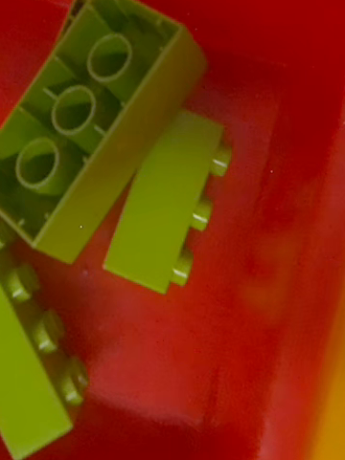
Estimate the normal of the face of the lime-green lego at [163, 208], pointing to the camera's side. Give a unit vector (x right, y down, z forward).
[0.02, 0.04, -1.00]
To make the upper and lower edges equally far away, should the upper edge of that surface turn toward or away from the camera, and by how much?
turn it away from the camera by 1°
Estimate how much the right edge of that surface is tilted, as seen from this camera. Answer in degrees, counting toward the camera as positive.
0
